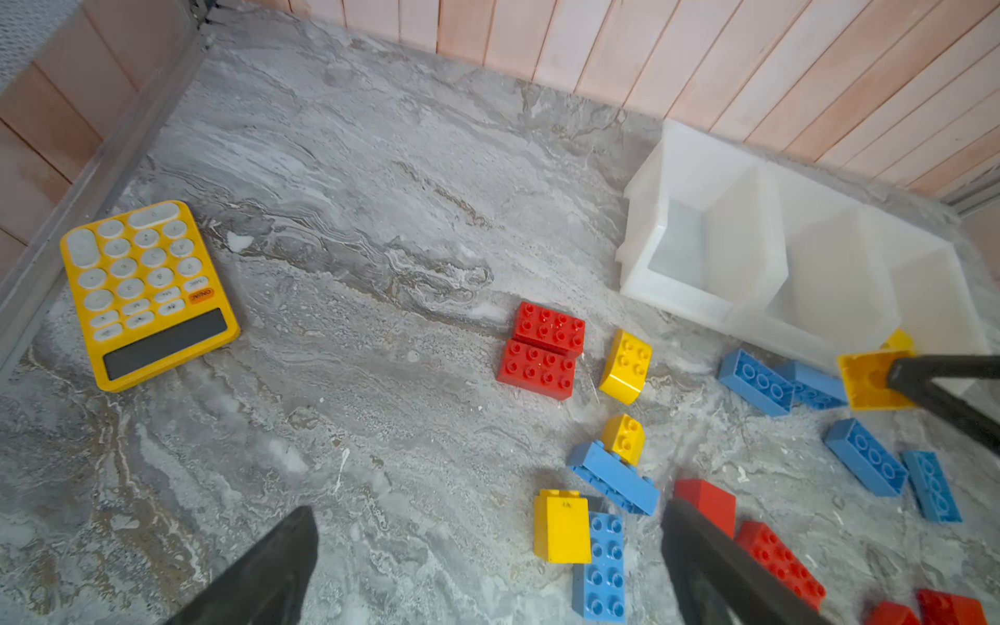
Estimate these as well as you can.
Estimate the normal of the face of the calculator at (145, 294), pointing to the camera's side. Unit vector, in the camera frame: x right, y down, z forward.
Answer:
(0.20, -0.45, -0.87)
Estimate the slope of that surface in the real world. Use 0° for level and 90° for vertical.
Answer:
3 deg.
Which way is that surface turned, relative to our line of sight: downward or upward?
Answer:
Up.
